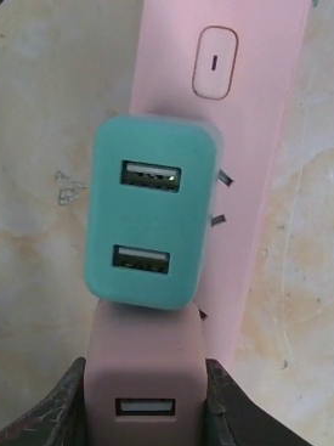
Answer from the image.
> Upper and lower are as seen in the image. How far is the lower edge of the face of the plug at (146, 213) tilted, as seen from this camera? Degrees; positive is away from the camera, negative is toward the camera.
10
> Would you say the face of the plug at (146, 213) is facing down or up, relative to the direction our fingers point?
up
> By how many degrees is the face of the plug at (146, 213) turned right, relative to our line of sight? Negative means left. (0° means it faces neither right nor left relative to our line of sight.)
-9
